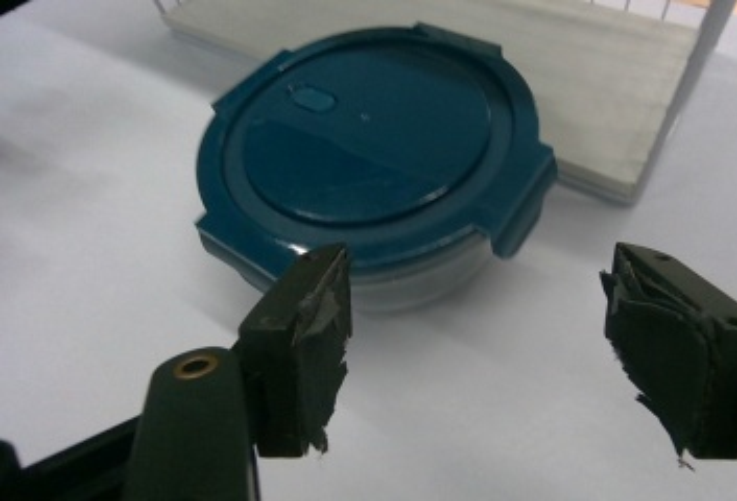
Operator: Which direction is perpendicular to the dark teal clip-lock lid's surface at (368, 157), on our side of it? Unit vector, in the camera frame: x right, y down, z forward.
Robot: [-0.19, -0.52, -0.83]
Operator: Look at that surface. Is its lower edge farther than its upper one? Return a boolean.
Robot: False
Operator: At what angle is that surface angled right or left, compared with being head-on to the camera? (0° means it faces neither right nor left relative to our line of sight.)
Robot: 15° left.
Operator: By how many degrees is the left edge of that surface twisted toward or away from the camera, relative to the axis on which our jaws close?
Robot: 4° away.
